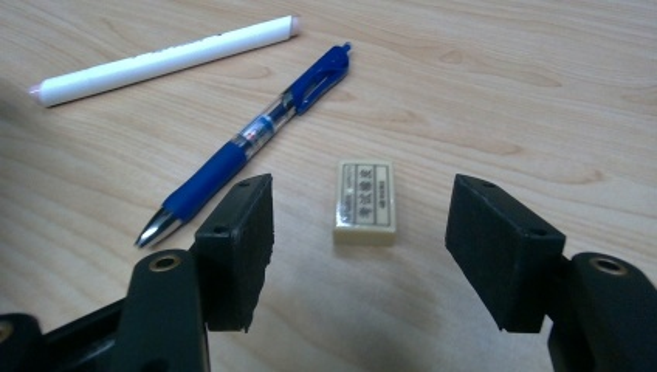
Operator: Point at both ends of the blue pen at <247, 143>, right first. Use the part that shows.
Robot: <352, 47> and <137, 245>
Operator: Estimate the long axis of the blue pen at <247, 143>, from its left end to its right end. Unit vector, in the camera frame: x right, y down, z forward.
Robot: [0.56, -0.68, 0.48]
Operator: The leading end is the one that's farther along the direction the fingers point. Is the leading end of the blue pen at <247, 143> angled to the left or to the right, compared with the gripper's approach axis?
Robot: Right.
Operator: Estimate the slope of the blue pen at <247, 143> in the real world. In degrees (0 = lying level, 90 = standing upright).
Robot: 0 deg.
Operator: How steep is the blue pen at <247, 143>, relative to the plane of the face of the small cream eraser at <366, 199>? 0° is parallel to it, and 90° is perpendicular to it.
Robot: 3 deg.
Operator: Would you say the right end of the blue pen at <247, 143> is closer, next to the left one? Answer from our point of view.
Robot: No.
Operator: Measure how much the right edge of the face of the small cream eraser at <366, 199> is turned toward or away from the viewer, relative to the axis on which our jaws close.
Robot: Toward by 4 deg.
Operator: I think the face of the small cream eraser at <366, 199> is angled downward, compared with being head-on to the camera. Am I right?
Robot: No.
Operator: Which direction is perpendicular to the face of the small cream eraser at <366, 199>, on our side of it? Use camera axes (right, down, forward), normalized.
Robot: [-0.06, -0.55, -0.83]
